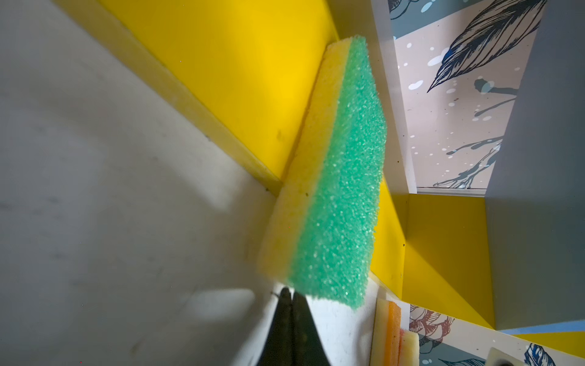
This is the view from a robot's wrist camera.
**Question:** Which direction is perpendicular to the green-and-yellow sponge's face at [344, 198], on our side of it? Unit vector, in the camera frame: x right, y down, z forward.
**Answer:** [0.77, 0.00, -0.64]

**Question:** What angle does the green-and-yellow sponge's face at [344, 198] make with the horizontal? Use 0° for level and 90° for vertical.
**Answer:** 5 deg

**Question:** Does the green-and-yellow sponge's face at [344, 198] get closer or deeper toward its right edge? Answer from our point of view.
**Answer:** deeper

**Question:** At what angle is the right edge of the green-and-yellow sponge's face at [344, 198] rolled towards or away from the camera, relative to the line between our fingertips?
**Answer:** away by 49 deg

